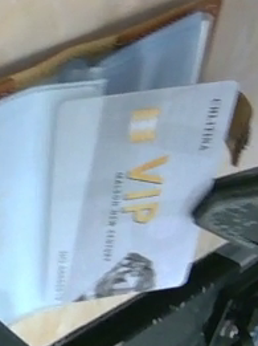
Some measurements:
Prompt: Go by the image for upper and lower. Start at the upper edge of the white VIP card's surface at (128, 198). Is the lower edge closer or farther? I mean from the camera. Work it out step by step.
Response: Normal (right, down, forward): x=0.32, y=0.51, z=-0.80
Result: farther

